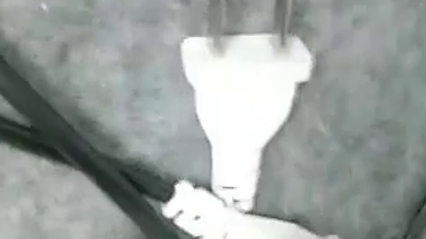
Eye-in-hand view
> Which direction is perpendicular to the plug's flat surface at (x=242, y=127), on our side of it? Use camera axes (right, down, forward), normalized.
x=0.11, y=0.37, z=-0.92
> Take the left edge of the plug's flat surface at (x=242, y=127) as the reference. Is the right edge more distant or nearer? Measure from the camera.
more distant
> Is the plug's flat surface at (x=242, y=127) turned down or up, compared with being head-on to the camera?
down
